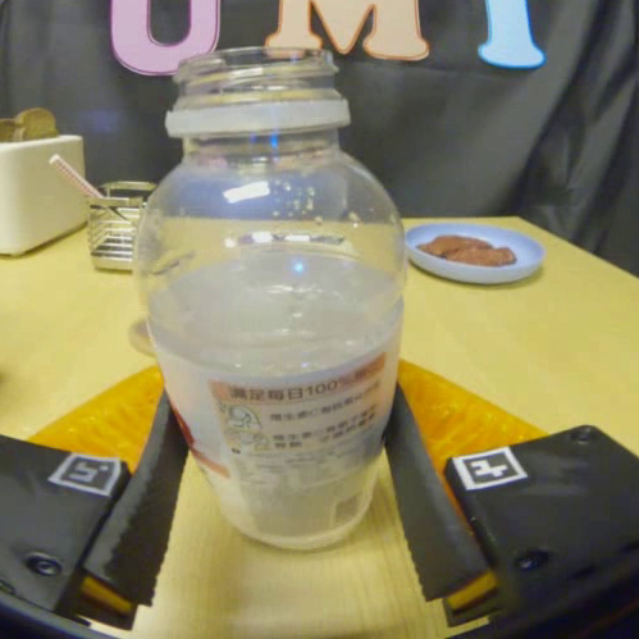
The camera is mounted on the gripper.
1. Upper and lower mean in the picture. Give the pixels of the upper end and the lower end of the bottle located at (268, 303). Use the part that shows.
(250, 47) and (298, 550)
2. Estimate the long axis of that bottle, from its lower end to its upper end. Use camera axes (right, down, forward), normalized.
(-0.05, -0.93, -0.35)
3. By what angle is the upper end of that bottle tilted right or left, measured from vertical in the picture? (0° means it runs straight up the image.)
5 degrees left
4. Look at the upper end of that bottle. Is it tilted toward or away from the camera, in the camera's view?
Toward the camera
